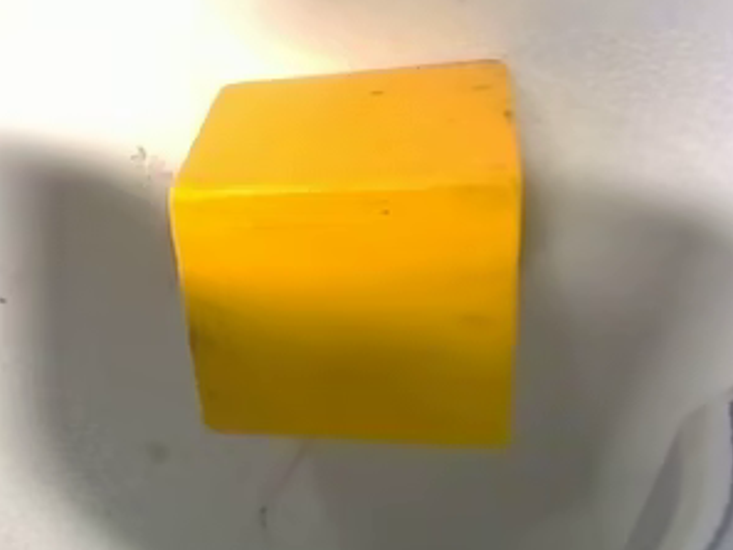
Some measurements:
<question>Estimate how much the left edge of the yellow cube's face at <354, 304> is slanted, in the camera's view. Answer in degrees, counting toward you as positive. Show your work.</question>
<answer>Normal (right, down, forward): (-0.05, 0.50, -0.86)
Result: -4</answer>
